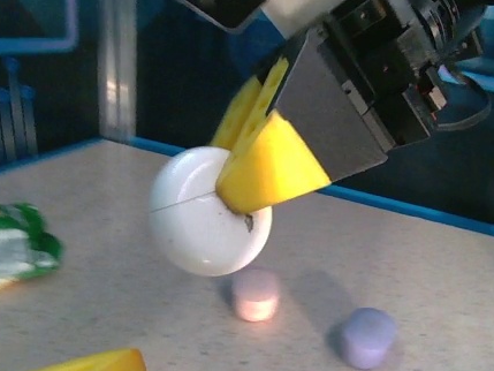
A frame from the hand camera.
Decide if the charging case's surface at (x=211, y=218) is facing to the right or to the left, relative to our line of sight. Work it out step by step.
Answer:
Normal (right, down, forward): [0.49, -0.17, -0.86]
Result: right
